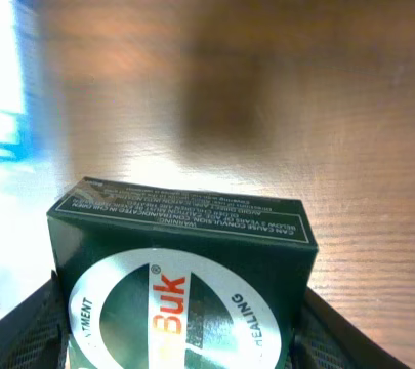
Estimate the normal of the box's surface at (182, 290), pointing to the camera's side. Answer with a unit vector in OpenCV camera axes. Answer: [-0.06, 0.36, -0.93]
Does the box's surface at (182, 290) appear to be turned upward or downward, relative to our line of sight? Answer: down
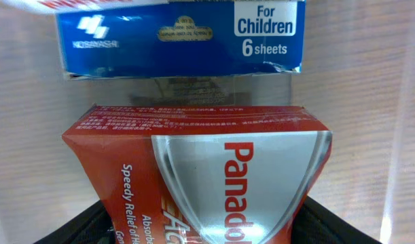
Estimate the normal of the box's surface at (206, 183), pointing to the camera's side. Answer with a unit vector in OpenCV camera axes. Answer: [0.03, 0.34, -0.94]
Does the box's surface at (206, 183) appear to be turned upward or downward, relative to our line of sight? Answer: down
